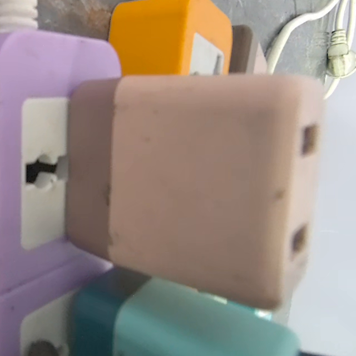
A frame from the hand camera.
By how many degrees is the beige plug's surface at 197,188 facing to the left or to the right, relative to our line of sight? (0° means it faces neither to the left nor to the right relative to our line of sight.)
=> 14° to the left
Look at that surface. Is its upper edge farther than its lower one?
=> no
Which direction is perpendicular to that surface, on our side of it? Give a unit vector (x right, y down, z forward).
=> x=-0.28, y=0.13, z=-0.95
